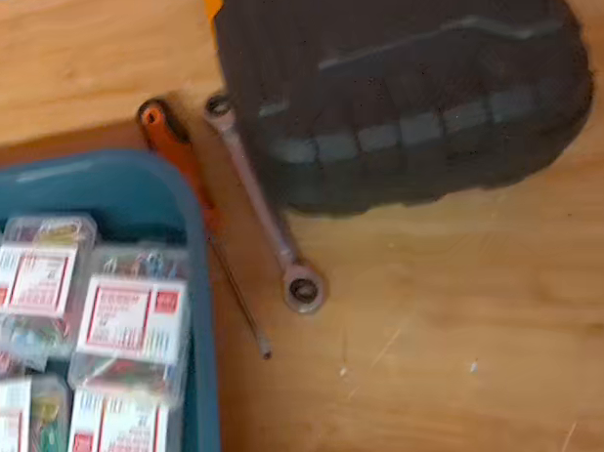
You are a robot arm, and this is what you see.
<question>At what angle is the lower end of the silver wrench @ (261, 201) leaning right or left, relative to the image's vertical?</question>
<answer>right by 26°</answer>
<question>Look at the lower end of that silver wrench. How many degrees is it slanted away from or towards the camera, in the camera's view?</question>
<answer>towards by 32°</answer>
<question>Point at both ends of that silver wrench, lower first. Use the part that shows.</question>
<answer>(315, 311) and (210, 96)</answer>
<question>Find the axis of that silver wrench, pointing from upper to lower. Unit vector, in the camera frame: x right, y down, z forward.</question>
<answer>x=0.40, y=0.79, z=-0.47</answer>
